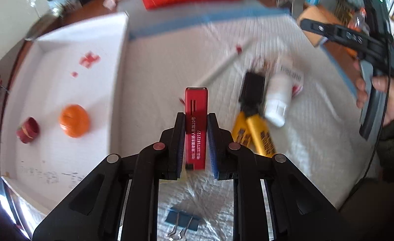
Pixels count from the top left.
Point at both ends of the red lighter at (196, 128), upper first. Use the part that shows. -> (197, 87) and (195, 170)
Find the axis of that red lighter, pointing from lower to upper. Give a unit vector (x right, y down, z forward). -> (0.02, -0.94, -0.35)
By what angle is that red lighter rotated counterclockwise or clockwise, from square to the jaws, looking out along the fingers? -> clockwise by 1 deg
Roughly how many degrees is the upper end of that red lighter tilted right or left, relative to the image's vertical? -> right by 1 deg
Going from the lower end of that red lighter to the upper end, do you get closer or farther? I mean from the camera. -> closer
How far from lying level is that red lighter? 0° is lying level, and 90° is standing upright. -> 40 deg
